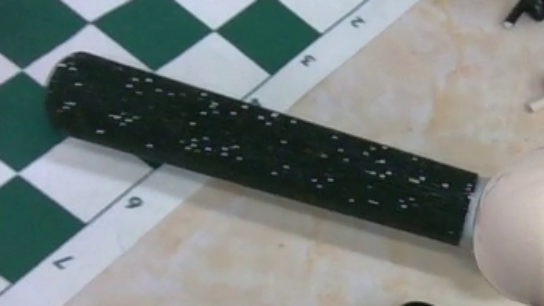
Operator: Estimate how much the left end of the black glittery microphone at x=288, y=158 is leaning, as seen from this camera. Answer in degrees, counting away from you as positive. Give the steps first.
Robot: Ends: left x=46, y=87; right x=474, y=212
Axis, right to left (right, down, forward): x=-0.92, y=-0.27, z=0.27
Result: 15
